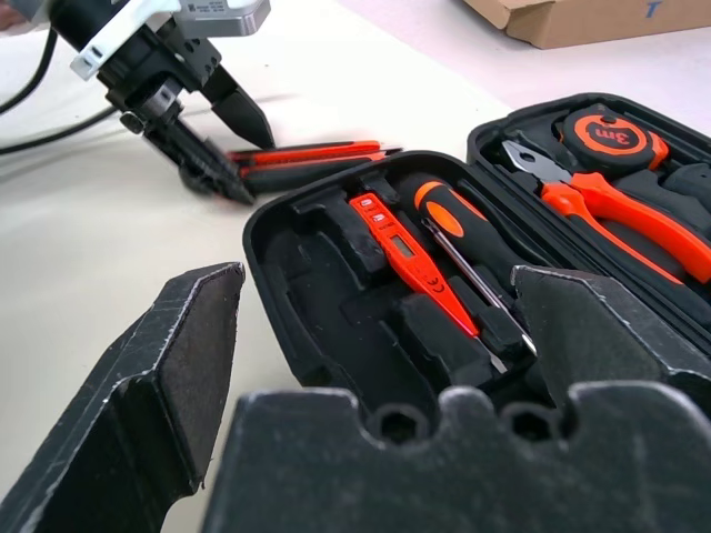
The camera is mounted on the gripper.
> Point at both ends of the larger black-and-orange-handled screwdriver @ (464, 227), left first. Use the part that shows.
(408, 176) and (522, 280)
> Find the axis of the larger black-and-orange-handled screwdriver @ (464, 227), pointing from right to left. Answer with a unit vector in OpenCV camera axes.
x=-0.55, y=-0.66, z=0.52
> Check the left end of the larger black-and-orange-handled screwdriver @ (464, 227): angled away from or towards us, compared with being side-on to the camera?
away from us
